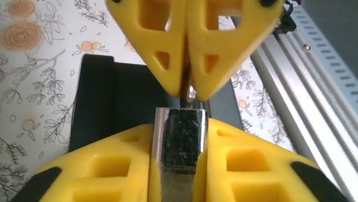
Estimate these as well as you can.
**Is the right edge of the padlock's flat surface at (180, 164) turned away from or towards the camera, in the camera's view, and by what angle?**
4° towards the camera

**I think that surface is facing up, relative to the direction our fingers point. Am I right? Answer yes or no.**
yes

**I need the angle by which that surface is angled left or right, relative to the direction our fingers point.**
6° left

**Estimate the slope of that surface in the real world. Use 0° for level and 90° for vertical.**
37°

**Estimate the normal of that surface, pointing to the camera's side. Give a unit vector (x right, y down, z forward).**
[-0.06, 0.06, -1.00]

